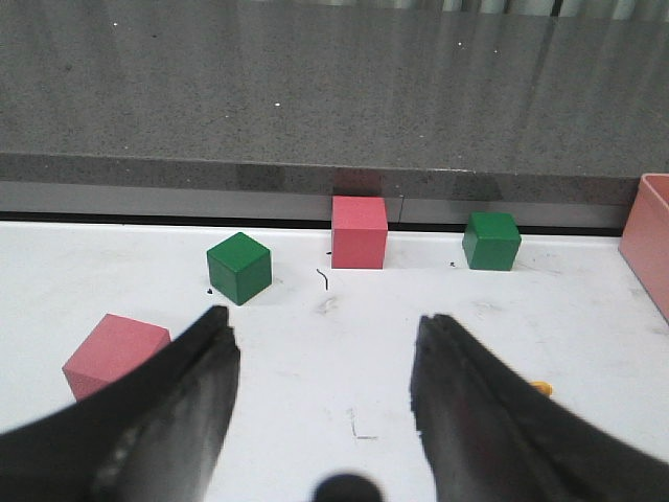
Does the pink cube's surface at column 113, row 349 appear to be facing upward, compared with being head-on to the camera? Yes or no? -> Yes
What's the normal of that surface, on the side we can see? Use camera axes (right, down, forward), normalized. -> [0.06, -0.74, -0.67]
